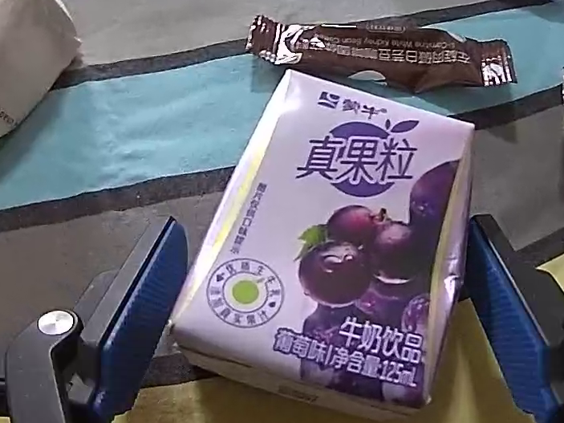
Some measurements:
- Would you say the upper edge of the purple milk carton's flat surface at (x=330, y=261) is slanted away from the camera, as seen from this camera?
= Yes
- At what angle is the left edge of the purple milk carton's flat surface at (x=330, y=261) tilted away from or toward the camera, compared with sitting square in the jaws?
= 7 degrees toward
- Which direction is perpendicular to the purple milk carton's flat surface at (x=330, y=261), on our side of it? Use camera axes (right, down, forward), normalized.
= [0.06, -0.43, -0.90]
